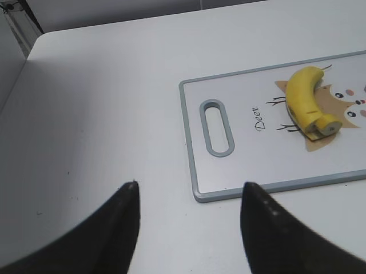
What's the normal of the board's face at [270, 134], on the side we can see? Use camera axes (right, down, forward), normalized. x=-0.12, y=-0.59, z=-0.80
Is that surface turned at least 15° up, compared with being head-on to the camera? yes
